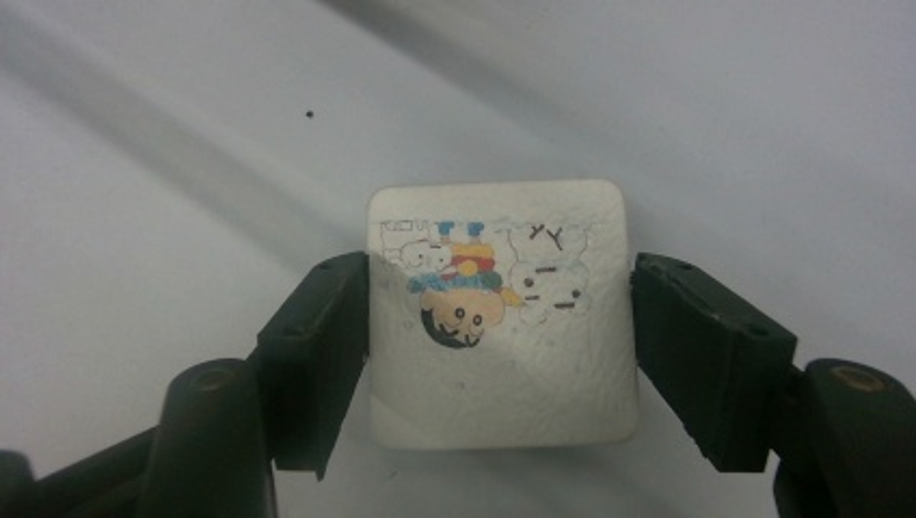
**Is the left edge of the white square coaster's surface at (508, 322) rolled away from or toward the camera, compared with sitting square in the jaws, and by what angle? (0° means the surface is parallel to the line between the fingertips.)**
Away by 2°

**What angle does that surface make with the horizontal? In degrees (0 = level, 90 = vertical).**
6°

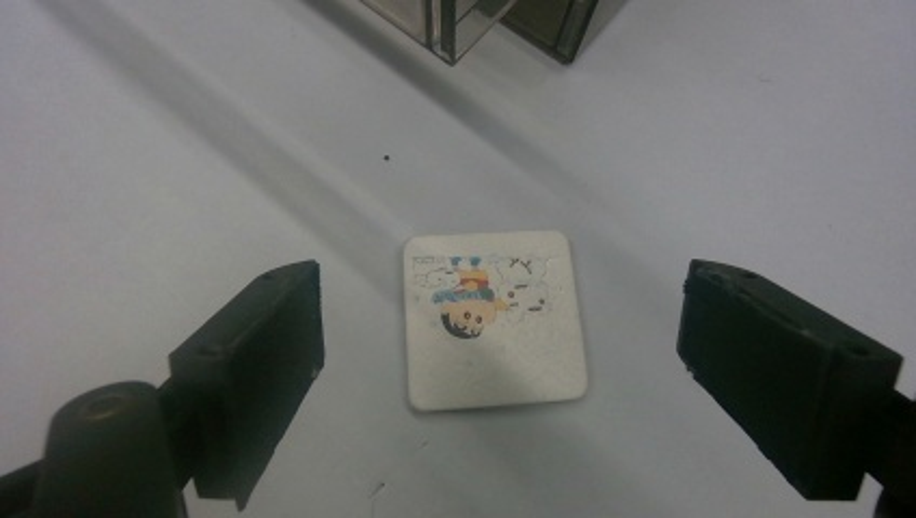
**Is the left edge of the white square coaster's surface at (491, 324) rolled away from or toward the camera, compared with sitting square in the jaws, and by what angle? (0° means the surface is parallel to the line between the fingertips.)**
Toward by 2°

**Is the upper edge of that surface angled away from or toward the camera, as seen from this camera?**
Away

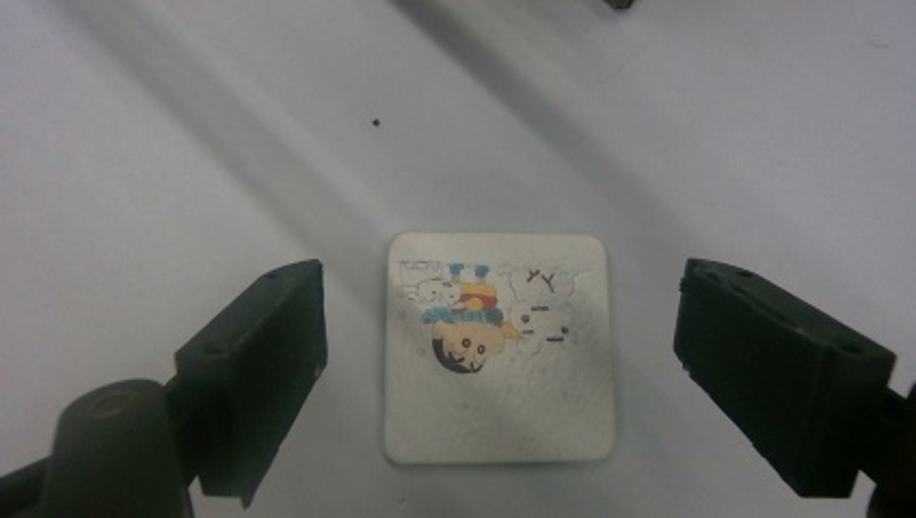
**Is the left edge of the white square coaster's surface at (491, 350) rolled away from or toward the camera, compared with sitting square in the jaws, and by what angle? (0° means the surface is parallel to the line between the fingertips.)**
Toward by 2°

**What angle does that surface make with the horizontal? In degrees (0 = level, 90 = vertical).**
1°

